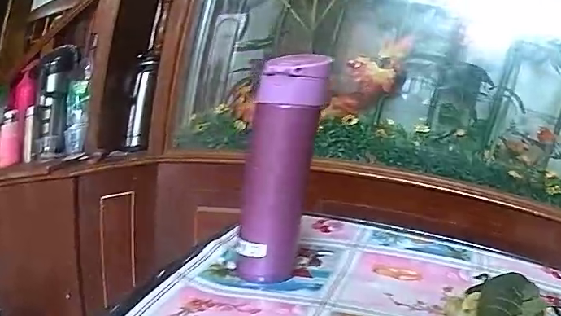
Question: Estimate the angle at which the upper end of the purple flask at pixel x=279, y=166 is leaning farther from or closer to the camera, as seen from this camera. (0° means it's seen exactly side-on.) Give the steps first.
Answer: Ends: upper x=302, y=53; lower x=266, y=282
Axis, lower to upper (right, down, forward): (0.10, -0.98, -0.14)
Result: 10° closer.

